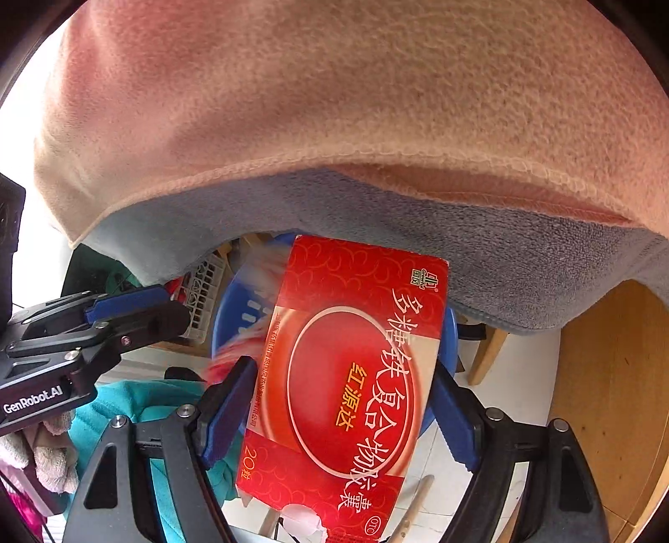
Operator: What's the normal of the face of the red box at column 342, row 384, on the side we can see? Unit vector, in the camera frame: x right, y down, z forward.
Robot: [-0.21, -0.37, -0.90]
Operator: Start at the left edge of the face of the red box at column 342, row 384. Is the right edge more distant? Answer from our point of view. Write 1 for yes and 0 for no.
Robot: 0
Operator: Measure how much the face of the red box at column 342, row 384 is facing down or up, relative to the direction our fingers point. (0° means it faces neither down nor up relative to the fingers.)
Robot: up by 33°
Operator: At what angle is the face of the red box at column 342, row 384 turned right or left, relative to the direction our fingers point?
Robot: left by 15°
